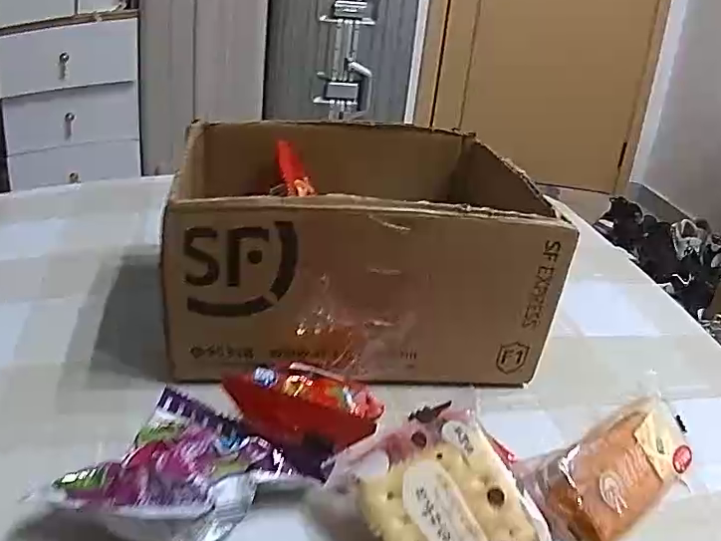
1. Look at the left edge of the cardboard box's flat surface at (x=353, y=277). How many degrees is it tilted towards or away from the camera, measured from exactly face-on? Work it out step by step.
Normal (right, down, forward): (0.11, 0.47, -0.87)
Result: Towards the camera by 7°
